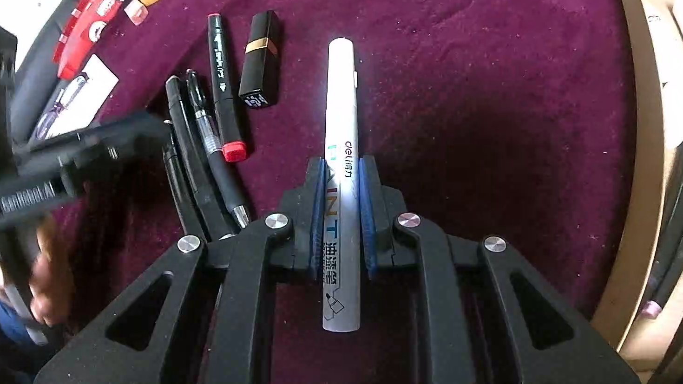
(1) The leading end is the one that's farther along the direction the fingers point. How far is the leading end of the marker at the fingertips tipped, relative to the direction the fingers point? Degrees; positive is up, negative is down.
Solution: 38
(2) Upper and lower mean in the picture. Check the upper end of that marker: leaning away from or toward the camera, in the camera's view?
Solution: away
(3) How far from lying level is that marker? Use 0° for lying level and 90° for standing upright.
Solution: 4 degrees
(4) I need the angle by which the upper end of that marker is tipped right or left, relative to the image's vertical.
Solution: 0 degrees
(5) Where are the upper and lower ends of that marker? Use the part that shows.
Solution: <342, 38> and <340, 332>
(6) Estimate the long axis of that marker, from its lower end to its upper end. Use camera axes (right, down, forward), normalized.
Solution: (0.01, -0.95, 0.31)
